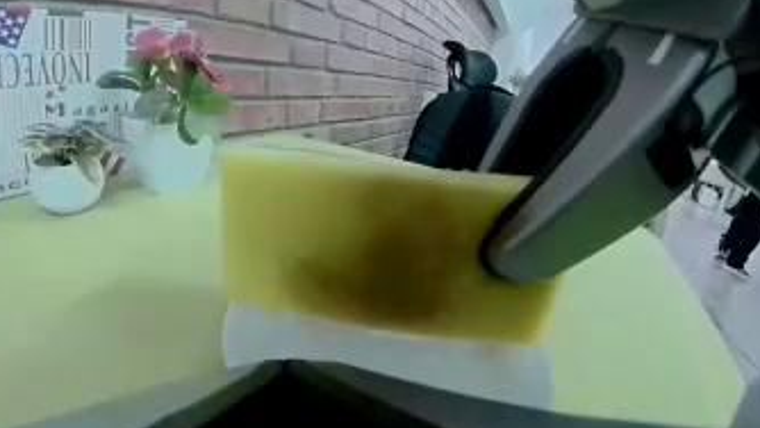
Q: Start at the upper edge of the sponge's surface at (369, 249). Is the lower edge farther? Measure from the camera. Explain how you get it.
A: Normal (right, down, forward): (0.03, 0.29, -0.96)
Result: Yes.
